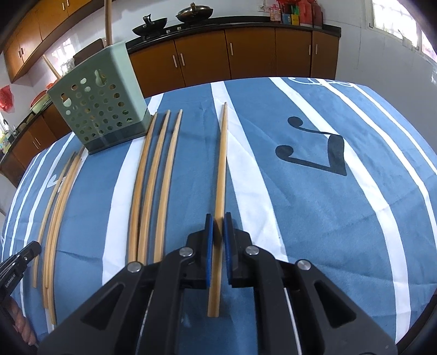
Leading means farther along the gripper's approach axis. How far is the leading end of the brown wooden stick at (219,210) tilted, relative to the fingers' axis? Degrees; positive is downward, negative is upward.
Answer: -37
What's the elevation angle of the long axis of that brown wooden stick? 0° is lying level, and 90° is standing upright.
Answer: 1°.
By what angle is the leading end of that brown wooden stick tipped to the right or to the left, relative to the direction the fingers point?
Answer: 4° right.
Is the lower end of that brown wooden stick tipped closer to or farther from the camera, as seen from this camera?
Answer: Closer.
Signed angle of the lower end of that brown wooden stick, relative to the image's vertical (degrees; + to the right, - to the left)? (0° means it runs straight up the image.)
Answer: -3
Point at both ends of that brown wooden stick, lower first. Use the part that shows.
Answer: (213,317) and (225,102)
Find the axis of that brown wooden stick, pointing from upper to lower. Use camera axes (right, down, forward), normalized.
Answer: x=-0.05, y=0.78, z=-0.62
